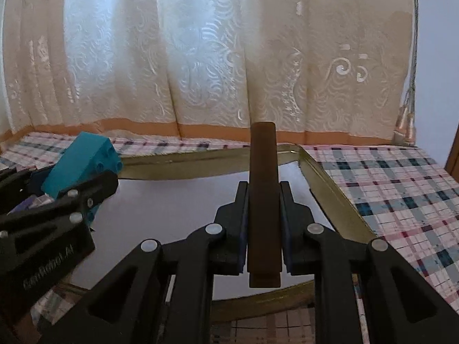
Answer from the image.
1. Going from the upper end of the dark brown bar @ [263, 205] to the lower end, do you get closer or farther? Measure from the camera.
closer
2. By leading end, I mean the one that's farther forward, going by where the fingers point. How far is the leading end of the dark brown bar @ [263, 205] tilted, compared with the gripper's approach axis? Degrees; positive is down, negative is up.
-33
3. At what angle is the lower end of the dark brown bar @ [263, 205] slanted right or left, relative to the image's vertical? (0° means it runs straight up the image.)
0°
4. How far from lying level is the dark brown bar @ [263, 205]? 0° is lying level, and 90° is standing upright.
24°
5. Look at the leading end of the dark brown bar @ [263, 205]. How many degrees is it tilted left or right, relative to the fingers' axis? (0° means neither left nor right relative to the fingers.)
0°
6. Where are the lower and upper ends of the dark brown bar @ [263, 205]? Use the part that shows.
[264, 287] and [263, 122]
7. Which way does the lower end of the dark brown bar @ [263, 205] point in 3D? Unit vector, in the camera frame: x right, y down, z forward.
(-0.09, 0.86, -0.51)
